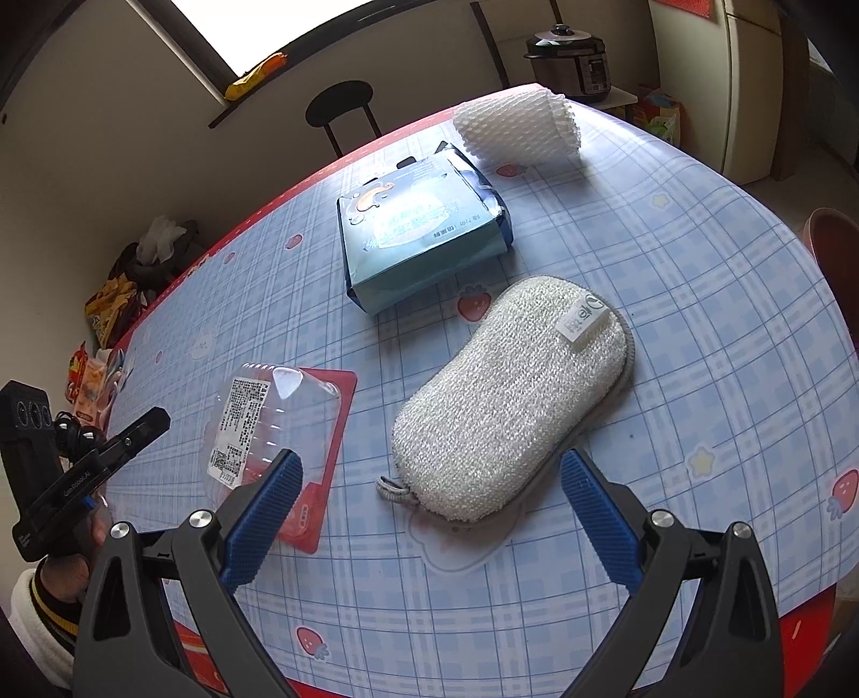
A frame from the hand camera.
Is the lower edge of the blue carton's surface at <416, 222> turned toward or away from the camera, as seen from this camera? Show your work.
Normal (right, down, forward): x=-0.32, y=-0.45, z=-0.83
Result: toward

